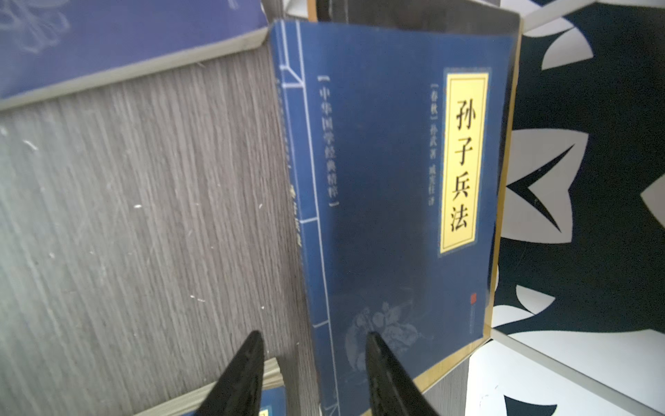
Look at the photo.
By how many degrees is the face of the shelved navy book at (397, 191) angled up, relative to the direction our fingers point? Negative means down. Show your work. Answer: Normal (right, down, forward): (0.47, 0.18, -0.86)
Fingers: (-0.07, -0.44, 0.90)
Result: 14
